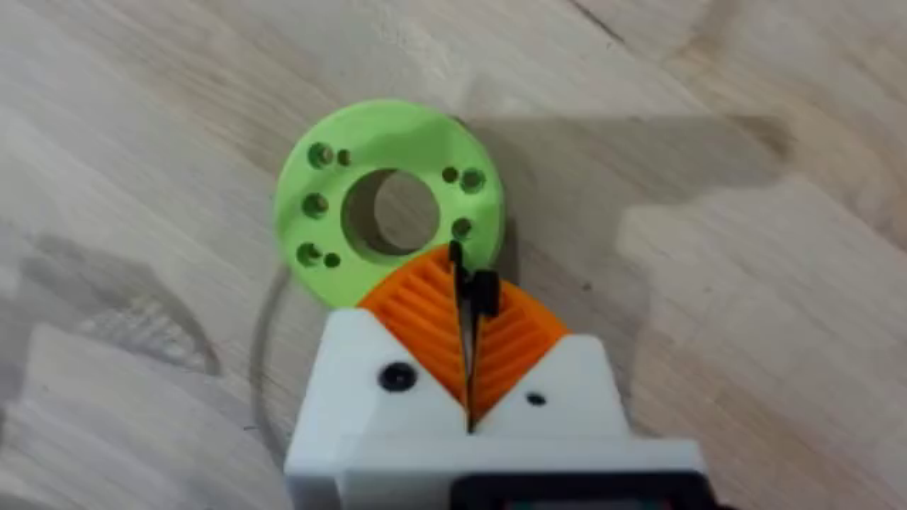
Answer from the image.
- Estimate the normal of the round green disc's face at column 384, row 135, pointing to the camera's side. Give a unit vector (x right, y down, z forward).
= [0.02, 0.22, -0.97]
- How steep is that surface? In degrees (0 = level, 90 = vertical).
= 5°
